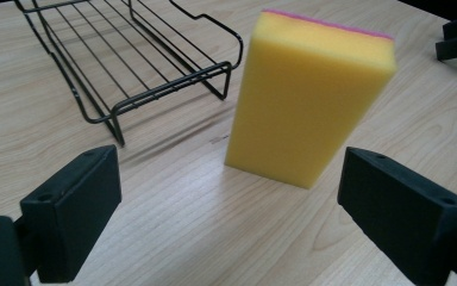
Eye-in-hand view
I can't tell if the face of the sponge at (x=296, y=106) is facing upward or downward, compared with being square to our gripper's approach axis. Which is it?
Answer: down
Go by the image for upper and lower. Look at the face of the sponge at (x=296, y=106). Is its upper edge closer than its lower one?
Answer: yes
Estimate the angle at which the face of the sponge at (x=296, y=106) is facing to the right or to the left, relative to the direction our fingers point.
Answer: 19° left
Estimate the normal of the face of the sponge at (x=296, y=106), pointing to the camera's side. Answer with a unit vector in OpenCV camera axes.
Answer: [-0.23, 0.73, -0.65]
